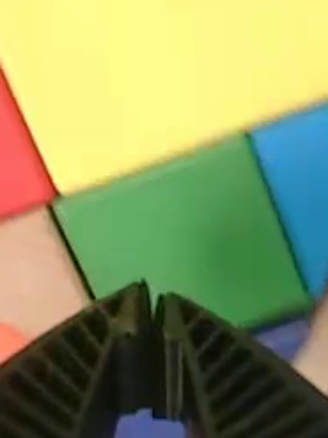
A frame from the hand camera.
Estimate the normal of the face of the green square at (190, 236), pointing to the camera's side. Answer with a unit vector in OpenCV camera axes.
[0.01, 0.34, -0.94]
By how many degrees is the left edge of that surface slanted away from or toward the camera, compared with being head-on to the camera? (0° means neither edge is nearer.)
3° toward
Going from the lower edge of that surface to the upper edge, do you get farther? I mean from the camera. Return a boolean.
False
